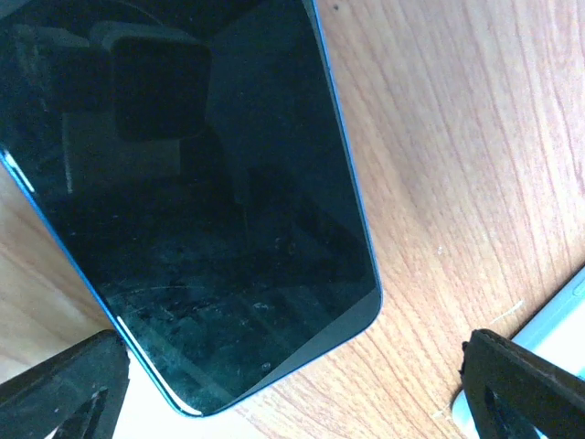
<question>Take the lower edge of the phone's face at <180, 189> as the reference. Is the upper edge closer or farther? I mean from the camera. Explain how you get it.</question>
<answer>Normal (right, down, forward): [0.37, 0.31, -0.88]
Result: Closer</answer>
